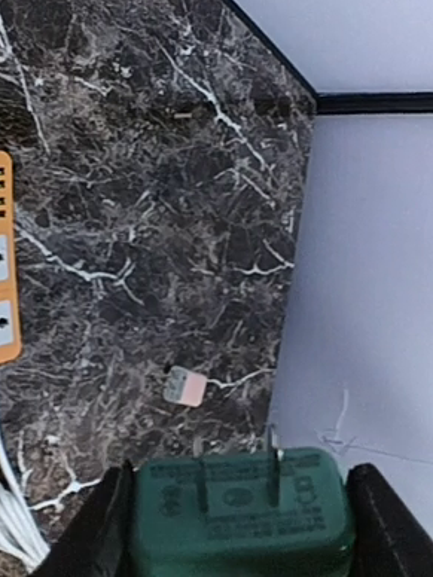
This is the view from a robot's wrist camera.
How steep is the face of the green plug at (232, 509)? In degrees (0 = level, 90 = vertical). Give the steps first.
Normal (right, down, forward): x=-0.09, y=-0.68, z=-0.73
Up: x=0.83, y=0.13, z=-0.55
Result: 76 deg

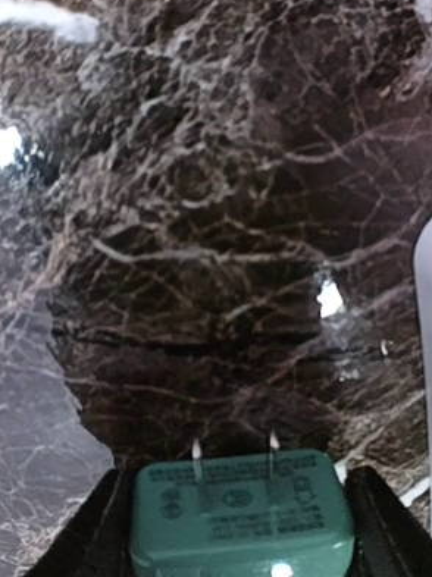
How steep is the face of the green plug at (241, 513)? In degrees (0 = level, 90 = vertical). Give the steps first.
Normal (right, down, forward): x=-0.07, y=-0.83, z=-0.56
Up: x=0.07, y=0.42, z=-0.91
Result: 81 deg

